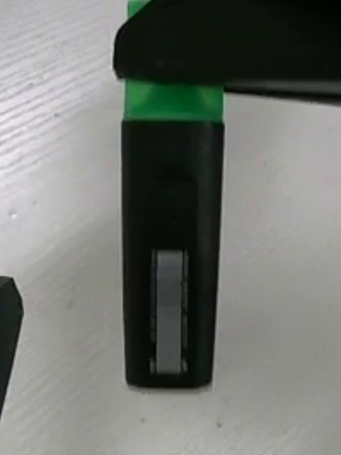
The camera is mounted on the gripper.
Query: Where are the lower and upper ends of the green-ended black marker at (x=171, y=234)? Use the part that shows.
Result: (x=166, y=388) and (x=175, y=81)
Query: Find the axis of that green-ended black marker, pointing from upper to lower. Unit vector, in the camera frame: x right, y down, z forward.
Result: (-0.03, 0.99, 0.13)
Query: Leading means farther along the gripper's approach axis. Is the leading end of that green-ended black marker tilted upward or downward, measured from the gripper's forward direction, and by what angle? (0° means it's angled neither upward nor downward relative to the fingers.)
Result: 45° up
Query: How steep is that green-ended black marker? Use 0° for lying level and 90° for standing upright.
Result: 21°
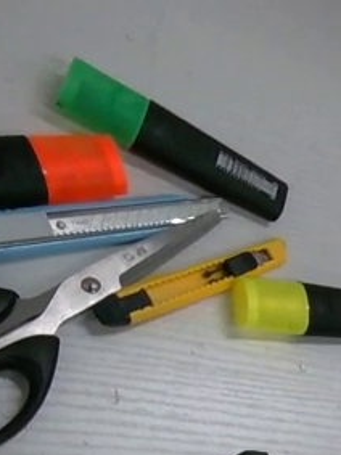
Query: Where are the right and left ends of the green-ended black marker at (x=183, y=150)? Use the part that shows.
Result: (x=284, y=207) and (x=62, y=83)
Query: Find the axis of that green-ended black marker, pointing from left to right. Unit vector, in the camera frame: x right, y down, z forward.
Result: (0.89, 0.41, 0.20)
